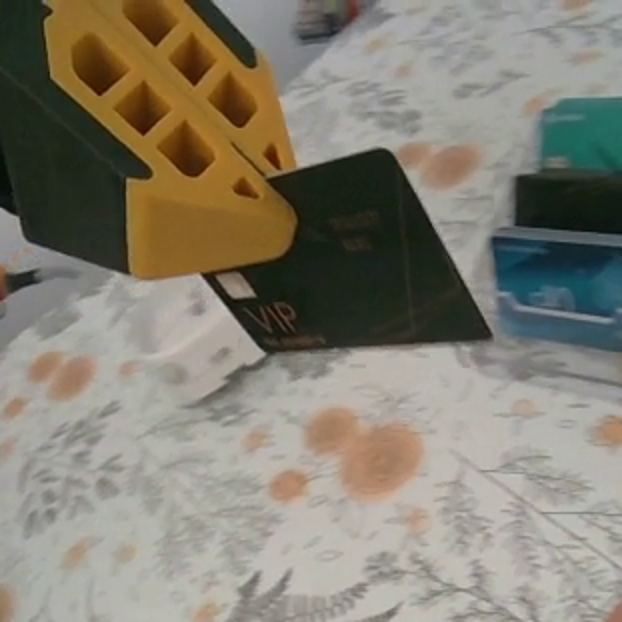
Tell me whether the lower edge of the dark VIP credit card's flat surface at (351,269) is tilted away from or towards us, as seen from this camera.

Away.

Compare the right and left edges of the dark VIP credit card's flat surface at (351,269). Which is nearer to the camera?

Right.

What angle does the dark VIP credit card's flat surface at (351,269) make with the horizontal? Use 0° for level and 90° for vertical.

80 degrees.

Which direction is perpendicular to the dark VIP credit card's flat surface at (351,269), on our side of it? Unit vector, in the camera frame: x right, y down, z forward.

[-0.47, 0.65, -0.60]

